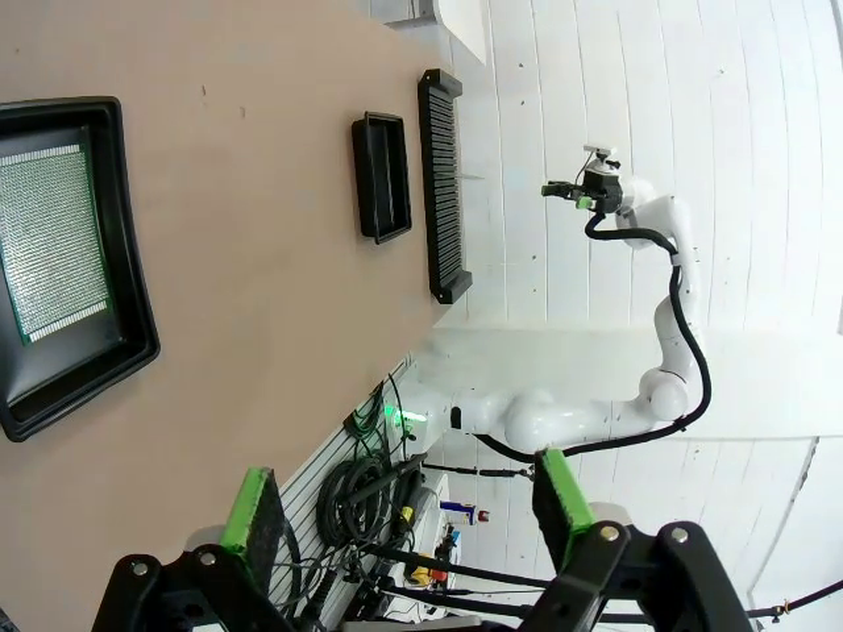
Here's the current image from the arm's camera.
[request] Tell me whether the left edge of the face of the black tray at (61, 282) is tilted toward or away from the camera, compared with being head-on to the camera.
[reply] Toward.
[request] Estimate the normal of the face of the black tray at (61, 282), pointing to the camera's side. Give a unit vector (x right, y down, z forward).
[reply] x=0.94, y=0.03, z=-0.34
